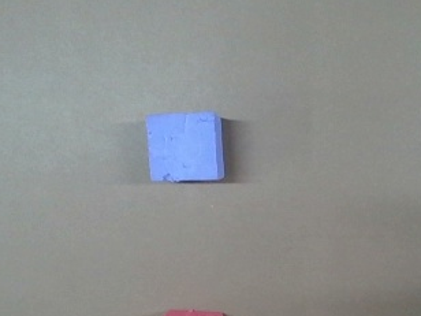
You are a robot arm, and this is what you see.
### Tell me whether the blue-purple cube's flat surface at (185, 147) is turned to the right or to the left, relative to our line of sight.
to the left

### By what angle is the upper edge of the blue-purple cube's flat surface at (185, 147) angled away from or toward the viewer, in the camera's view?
1 degree away from the viewer

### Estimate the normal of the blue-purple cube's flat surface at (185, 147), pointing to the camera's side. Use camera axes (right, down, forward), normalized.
[-0.12, 0.00, -0.99]

